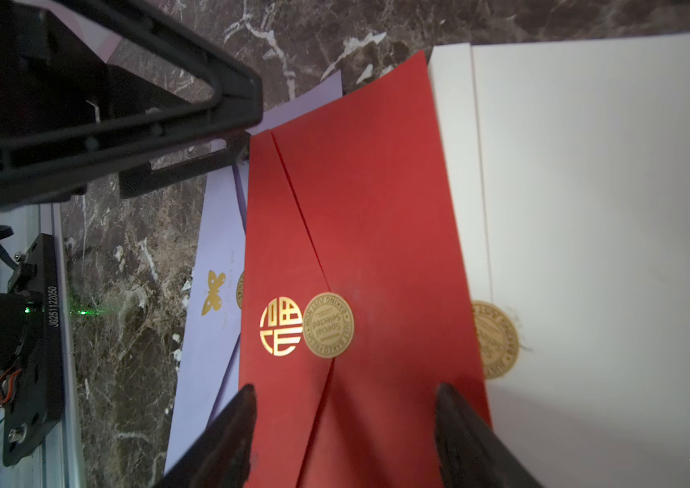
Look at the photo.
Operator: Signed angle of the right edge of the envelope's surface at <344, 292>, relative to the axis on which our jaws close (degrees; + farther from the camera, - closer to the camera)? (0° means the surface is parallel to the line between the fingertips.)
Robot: -25
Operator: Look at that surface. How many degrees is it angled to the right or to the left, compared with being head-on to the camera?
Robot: 25 degrees left
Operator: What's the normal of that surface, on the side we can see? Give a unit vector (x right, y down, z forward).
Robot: (-0.42, -0.22, -0.88)
